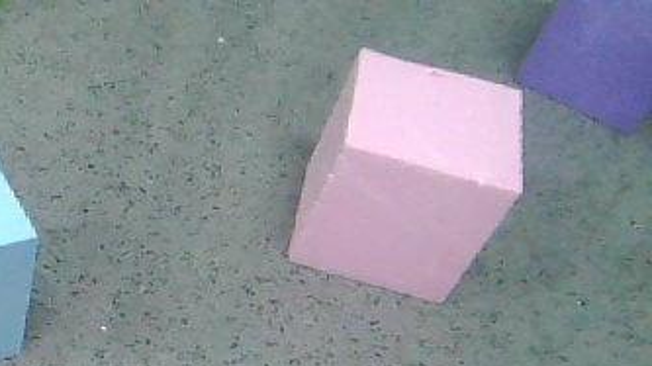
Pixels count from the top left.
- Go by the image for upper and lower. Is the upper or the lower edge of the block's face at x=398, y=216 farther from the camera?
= lower
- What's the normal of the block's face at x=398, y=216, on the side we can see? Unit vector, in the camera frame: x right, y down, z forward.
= [-0.11, 0.62, -0.78]
